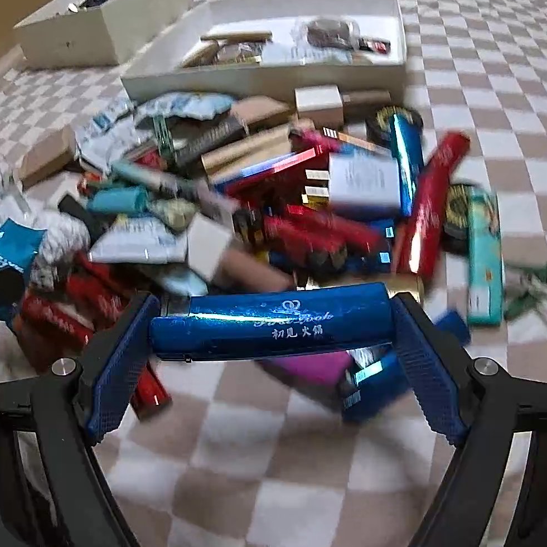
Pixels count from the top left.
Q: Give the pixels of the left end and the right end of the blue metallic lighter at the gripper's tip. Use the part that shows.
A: column 149, row 332 and column 391, row 310
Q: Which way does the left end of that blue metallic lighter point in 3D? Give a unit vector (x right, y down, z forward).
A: x=-0.99, y=0.09, z=-0.07
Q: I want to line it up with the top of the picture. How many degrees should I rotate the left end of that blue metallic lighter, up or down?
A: turn it 5 deg up
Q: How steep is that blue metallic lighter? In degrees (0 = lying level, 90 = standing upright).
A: 10 deg
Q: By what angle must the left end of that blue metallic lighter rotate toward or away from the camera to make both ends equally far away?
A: turn it 3 deg away from the camera
